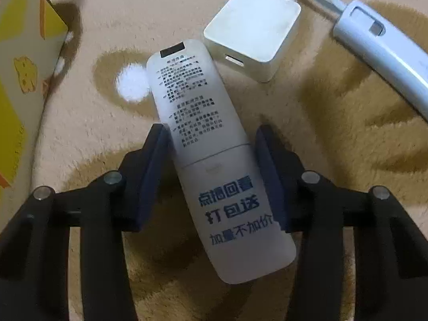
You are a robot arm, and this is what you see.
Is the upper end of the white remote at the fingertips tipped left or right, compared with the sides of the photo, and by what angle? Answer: left by 20°
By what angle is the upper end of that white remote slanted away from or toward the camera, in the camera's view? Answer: away from the camera by 13°
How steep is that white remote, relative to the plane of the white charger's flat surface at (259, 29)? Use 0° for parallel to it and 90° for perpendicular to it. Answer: 0°
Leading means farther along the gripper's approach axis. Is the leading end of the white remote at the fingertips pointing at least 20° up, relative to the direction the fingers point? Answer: yes
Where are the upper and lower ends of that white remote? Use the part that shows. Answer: (174, 44) and (258, 278)
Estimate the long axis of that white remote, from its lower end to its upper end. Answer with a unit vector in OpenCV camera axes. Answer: [-0.32, -0.93, 0.18]
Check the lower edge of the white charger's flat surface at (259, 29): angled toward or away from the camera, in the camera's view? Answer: toward the camera
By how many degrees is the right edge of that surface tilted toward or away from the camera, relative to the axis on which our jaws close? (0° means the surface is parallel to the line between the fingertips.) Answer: toward the camera by 9°
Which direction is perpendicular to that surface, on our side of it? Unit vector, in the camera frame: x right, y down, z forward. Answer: [-0.14, -0.14, -0.98]
